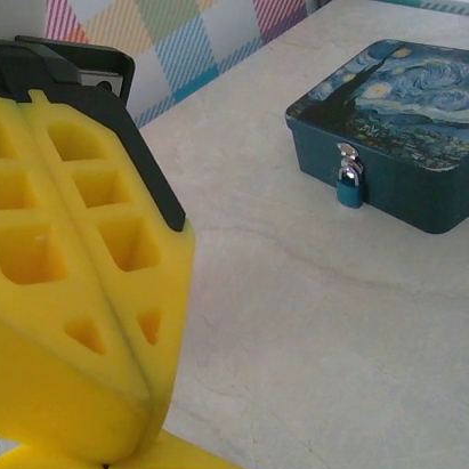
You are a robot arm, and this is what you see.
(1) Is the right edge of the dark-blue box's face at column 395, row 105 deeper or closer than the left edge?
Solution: closer
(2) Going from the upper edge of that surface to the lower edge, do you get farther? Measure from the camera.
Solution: no
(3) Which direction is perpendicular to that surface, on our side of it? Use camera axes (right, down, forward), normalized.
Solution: [-0.27, -0.65, -0.71]
